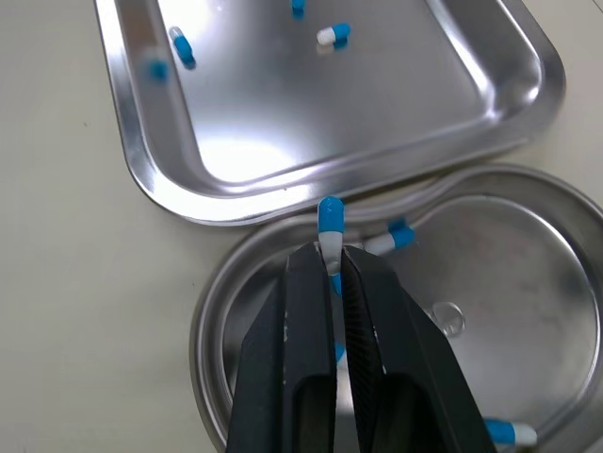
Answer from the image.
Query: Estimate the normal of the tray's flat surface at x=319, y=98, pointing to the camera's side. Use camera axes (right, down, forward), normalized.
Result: (0.02, -0.34, -0.94)
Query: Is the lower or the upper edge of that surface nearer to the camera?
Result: Lower
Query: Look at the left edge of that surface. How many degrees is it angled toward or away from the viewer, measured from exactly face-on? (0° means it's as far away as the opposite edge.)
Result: 4 deg toward
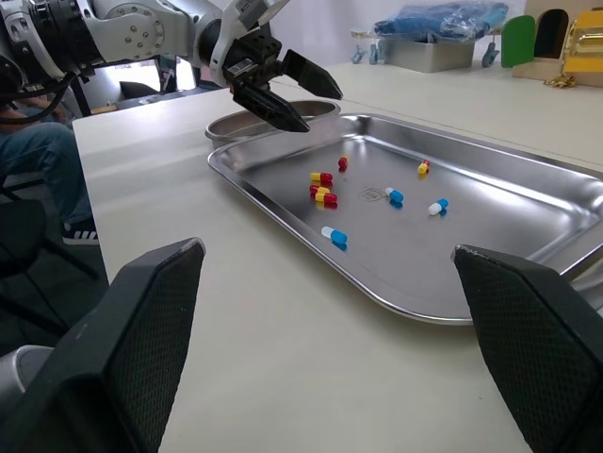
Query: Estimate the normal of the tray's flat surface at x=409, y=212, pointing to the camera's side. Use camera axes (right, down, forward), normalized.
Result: (-0.12, -0.83, -0.54)
